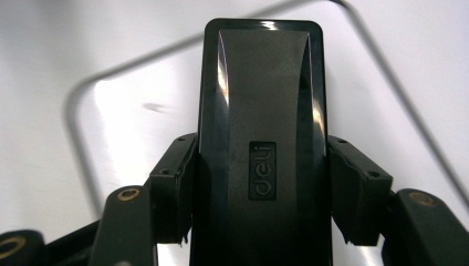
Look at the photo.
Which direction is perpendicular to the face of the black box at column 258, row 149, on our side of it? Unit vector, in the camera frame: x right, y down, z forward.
[-0.04, -0.20, -0.98]
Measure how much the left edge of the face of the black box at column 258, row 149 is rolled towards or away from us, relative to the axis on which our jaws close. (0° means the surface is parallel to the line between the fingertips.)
Away from us by 3°
